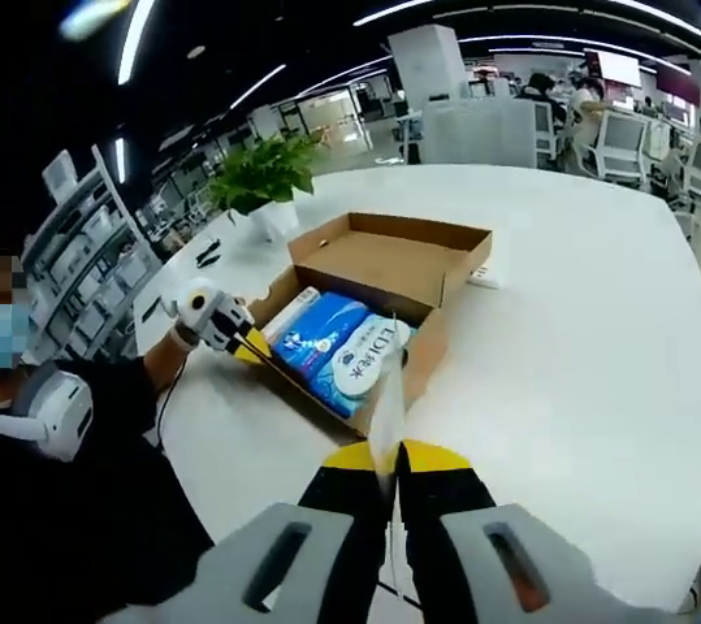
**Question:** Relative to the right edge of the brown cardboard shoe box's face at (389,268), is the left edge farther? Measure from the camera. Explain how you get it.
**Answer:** Normal (right, down, forward): [-0.23, -0.79, -0.57]
Result: Yes.

